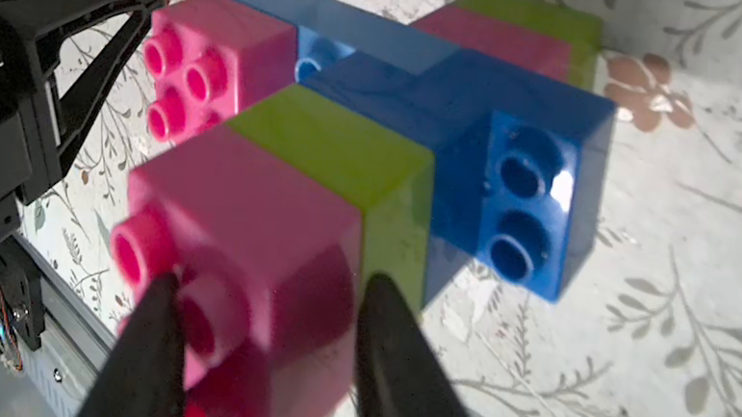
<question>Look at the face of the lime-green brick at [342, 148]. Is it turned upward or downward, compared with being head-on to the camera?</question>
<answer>Up.</answer>
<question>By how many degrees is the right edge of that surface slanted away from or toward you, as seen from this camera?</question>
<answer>Away by 6 degrees.</answer>
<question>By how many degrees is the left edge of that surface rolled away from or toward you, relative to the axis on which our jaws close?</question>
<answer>Toward by 1 degree.</answer>
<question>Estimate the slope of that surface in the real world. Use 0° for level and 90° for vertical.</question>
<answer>89 degrees.</answer>
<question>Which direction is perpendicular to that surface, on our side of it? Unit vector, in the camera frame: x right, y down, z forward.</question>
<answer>[0.08, -0.79, -0.61]</answer>
